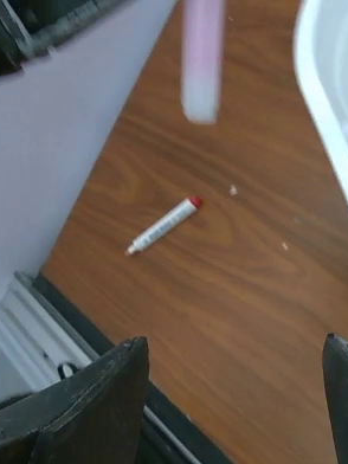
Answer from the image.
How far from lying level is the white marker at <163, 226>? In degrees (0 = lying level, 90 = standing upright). 1°
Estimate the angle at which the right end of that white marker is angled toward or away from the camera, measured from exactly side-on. 28° toward
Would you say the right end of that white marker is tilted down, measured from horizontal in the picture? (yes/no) no
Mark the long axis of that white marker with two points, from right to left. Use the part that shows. <200, 198> and <126, 254>
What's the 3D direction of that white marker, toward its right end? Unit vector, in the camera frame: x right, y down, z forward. [0.71, -0.53, -0.46]
